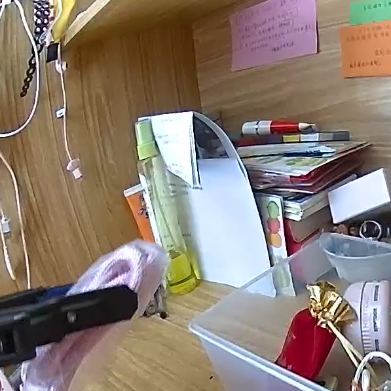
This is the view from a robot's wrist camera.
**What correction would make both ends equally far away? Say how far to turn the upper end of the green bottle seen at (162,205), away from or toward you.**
Turn it away from me by 13 deg

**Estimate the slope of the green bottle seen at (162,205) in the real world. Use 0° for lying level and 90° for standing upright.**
89 deg

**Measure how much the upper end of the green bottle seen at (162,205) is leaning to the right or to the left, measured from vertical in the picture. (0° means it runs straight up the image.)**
To the left by 15 deg

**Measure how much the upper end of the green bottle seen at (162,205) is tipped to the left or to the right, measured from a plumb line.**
0 deg

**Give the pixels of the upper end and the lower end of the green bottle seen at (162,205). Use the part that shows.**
(142,118) and (189,291)

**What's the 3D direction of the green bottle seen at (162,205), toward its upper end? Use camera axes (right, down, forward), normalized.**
x=-0.28, y=-0.94, z=-0.21

